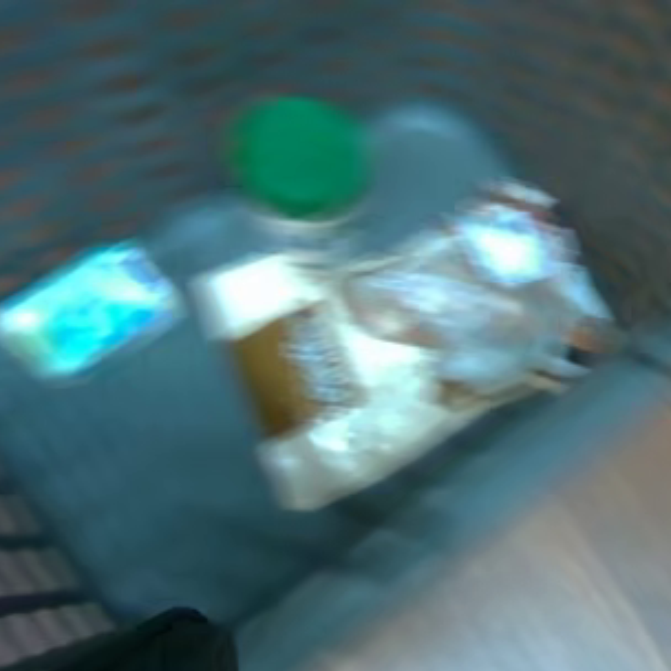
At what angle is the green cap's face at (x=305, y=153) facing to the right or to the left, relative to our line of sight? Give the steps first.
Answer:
Normal (right, down, forward): [-0.02, -0.26, -0.96]
Result: Left by 3°.
